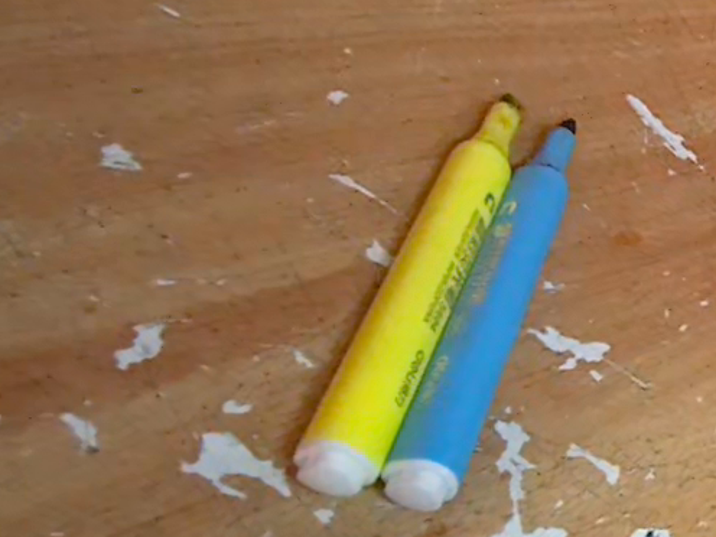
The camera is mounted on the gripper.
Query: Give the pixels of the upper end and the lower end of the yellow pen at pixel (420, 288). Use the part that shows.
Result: (512, 97) and (322, 493)
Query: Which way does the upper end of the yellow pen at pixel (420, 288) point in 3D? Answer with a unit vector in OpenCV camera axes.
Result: [0.36, -0.74, 0.56]
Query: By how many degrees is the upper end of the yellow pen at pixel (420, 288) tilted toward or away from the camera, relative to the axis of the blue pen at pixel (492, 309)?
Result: Toward the camera by 1 degree
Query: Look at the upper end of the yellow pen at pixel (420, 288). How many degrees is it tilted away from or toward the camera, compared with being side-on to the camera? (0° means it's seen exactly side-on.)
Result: Away from the camera by 36 degrees
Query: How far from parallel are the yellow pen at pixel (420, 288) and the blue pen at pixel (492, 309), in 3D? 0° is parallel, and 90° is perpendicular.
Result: 1 degree
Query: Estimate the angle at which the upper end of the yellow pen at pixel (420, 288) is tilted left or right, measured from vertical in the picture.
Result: Right by 26 degrees
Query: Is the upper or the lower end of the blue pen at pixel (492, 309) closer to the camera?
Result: The lower end
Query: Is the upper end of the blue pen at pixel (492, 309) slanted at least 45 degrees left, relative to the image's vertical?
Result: No
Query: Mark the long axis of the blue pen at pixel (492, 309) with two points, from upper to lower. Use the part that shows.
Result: (568, 120) and (413, 509)
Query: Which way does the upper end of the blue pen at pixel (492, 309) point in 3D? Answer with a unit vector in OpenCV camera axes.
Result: [0.35, -0.74, 0.57]
